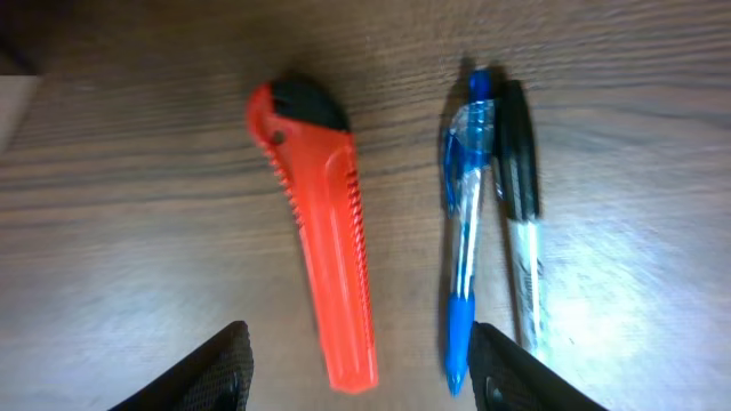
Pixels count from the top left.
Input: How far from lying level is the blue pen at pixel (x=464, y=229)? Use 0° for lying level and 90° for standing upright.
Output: 1°
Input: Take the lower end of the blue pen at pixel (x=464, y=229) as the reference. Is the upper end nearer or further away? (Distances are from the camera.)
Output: Nearer
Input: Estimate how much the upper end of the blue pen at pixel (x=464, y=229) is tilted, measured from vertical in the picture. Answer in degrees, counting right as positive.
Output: 3
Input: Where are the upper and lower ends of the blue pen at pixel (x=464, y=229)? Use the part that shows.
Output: (x=473, y=70) and (x=454, y=395)
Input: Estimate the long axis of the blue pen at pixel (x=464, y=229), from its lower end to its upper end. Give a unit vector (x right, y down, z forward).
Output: (-0.03, -0.95, -0.32)
